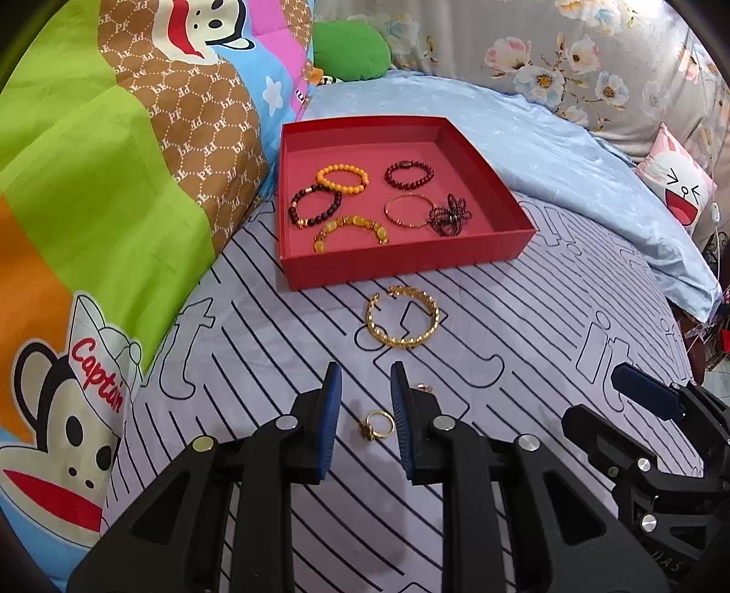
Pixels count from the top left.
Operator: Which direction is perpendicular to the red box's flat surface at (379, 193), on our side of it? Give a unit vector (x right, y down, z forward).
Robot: x=0.04, y=-0.49, z=-0.87
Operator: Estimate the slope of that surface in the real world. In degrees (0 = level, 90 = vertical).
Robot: 7°
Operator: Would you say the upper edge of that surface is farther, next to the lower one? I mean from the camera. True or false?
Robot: true
